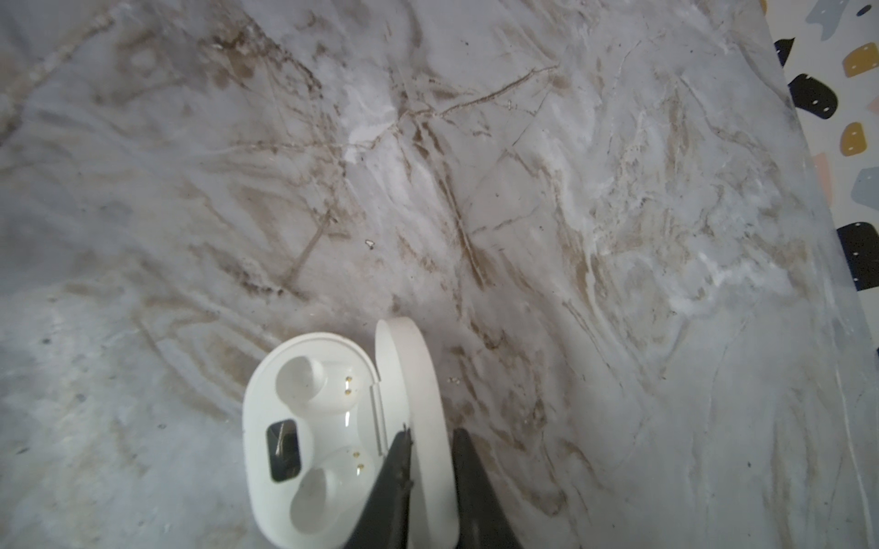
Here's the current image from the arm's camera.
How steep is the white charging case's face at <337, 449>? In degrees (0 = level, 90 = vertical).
7 degrees
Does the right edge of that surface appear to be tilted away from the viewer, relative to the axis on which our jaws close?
yes
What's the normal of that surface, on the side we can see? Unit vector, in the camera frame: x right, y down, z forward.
x=0.32, y=-0.28, z=-0.91
